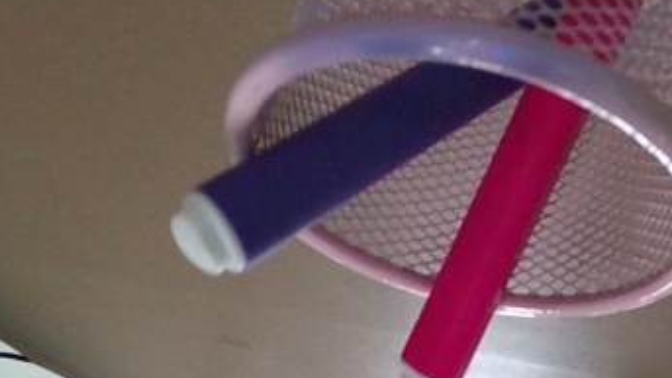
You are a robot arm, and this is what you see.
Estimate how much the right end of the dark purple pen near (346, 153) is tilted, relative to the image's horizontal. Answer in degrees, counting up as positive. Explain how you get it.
Ends: right (506, 54); left (183, 254)
Result: 32
